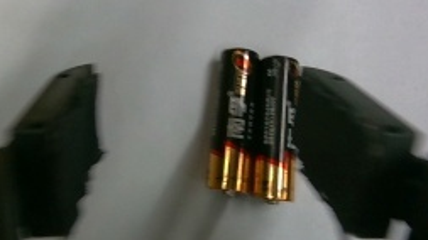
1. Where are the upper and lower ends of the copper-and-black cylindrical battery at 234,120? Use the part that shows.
239,49 and 229,193
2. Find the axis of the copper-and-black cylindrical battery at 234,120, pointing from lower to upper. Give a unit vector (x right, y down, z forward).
x=0.08, y=-0.99, z=0.12
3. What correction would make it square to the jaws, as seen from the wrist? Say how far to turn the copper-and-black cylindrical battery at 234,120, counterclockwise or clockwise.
turn it counterclockwise by 7°
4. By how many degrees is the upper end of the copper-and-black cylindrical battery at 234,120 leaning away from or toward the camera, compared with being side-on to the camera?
away from the camera by 8°
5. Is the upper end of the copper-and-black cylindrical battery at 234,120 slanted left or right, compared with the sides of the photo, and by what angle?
right by 4°
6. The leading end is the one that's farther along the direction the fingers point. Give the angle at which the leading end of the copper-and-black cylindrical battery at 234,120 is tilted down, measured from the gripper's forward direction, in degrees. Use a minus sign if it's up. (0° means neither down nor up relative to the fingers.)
-59
